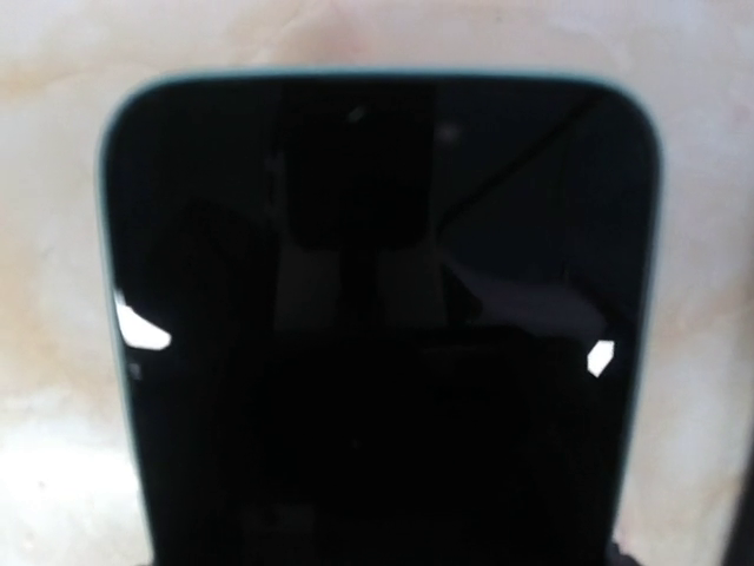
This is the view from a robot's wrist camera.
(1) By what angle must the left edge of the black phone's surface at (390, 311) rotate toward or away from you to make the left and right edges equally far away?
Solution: Turn it away from me by 6 degrees.
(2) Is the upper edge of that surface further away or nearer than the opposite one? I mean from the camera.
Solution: Nearer.
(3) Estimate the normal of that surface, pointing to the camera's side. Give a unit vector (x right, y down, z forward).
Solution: [0.08, 0.11, -0.99]
